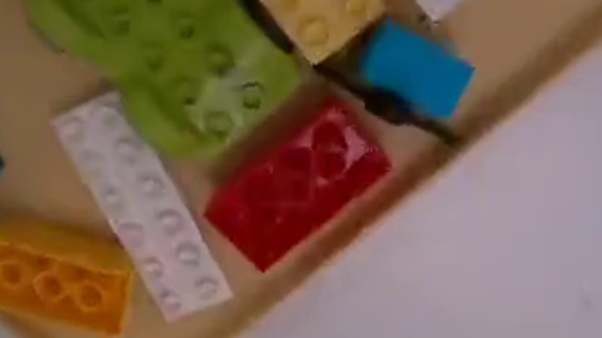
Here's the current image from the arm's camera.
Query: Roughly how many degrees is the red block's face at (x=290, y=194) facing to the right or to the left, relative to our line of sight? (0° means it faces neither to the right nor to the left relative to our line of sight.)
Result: To the right by 1 degree
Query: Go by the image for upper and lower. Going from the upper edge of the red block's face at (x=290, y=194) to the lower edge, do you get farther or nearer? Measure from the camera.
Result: Farther
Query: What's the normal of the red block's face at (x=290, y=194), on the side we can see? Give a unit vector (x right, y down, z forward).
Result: (0.03, 0.41, -0.91)
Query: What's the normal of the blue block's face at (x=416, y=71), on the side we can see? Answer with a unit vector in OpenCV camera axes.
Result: (0.00, 0.26, -0.97)
